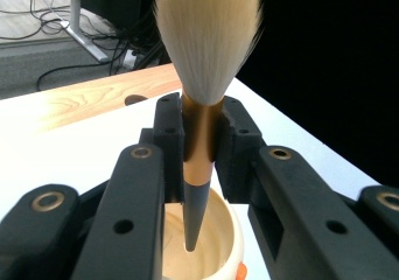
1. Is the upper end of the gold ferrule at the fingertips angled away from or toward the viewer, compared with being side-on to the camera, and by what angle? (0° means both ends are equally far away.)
32° toward the viewer
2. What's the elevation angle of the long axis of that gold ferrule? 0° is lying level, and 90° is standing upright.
68°
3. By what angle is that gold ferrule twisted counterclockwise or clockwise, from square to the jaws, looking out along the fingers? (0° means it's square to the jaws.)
0°
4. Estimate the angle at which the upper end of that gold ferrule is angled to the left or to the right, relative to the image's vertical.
2° to the right
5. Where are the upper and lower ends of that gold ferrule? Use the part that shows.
(202,92) and (198,186)
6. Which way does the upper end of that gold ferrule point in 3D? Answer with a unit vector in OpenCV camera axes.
x=0.03, y=-0.86, z=-0.51
